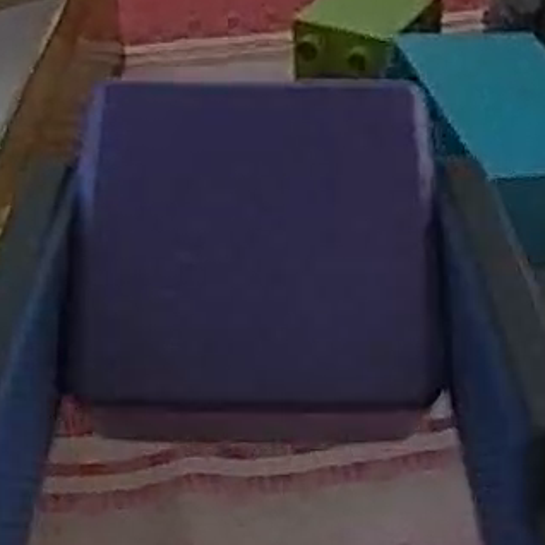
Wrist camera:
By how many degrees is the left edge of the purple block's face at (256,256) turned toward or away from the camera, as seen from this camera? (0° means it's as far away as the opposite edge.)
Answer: 0 deg
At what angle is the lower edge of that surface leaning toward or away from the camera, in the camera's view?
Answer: toward the camera by 21 deg
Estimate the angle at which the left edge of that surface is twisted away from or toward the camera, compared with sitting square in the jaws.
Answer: away from the camera by 1 deg
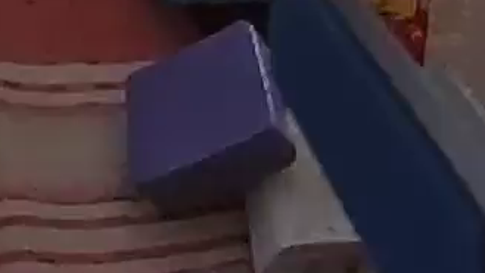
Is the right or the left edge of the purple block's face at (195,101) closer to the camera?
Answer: the right edge
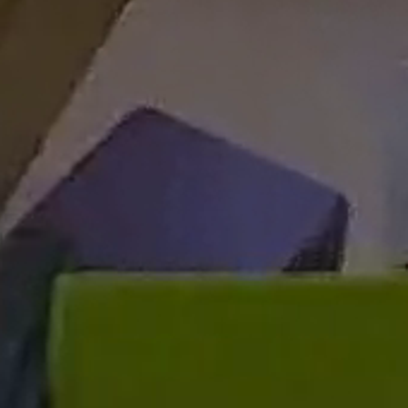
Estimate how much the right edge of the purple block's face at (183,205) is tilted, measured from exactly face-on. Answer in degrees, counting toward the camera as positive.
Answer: 2
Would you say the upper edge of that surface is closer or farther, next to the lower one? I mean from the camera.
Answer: farther
